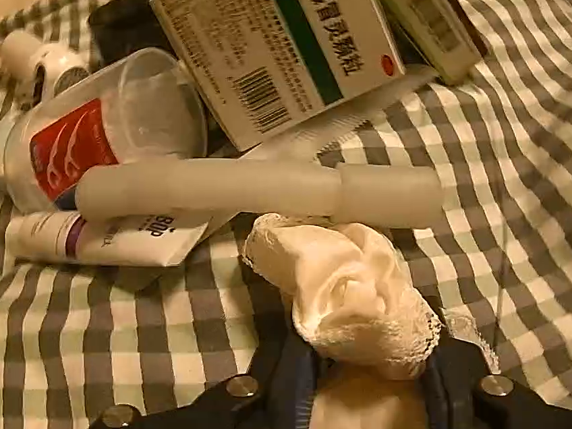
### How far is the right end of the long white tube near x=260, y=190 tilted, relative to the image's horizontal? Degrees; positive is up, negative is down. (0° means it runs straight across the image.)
-2

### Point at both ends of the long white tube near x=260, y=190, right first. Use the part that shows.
x=444, y=197 and x=77, y=184

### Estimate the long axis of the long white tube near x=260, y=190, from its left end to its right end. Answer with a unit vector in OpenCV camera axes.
x=1.00, y=0.03, z=0.02

